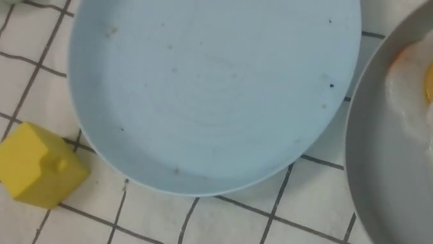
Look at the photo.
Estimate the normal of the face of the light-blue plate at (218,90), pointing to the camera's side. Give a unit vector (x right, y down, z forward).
[-0.42, -0.31, -0.85]

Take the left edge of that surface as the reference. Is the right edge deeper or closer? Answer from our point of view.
Closer

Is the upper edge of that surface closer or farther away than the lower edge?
Farther away

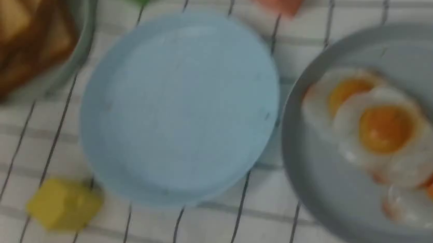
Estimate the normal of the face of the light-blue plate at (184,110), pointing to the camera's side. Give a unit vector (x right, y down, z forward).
[-0.46, -0.28, -0.84]

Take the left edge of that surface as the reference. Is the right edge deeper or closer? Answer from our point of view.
Closer

